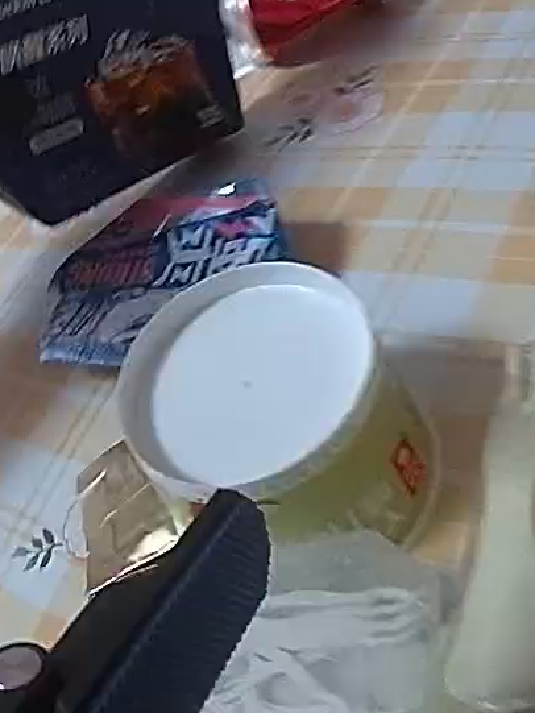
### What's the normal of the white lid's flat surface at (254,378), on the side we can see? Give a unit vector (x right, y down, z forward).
x=-0.31, y=-0.67, z=-0.67

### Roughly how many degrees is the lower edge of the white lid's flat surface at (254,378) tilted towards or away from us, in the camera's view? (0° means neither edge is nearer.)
43° towards.

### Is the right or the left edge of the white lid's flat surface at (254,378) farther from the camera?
Left.

